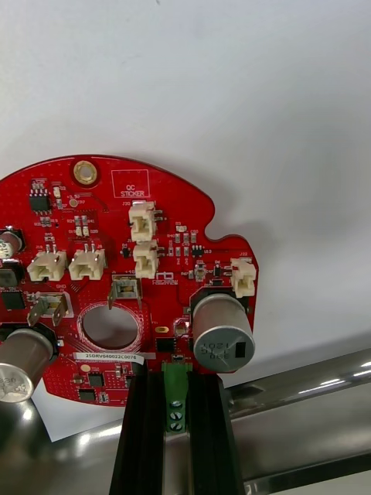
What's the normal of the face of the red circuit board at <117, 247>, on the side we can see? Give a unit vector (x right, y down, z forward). [0.06, 0.42, -0.91]
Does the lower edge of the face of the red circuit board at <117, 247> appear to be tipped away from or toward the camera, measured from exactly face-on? Away from the camera
